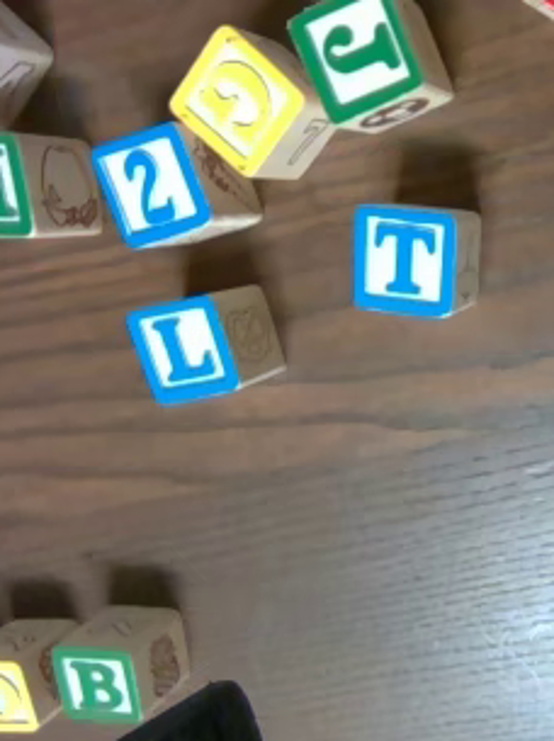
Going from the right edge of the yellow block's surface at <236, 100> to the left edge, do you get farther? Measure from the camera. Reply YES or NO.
YES
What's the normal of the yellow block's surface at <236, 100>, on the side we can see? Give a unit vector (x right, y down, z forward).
(-0.47, 0.21, -0.86)
